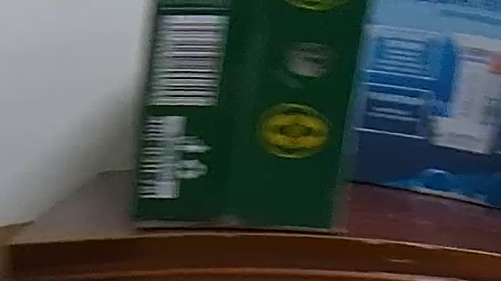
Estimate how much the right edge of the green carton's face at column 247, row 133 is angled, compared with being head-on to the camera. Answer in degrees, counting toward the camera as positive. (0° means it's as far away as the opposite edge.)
1
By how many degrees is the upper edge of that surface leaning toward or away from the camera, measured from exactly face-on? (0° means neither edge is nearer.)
Toward by 2 degrees.
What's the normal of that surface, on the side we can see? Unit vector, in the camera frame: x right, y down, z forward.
x=-0.02, y=0.05, z=-1.00
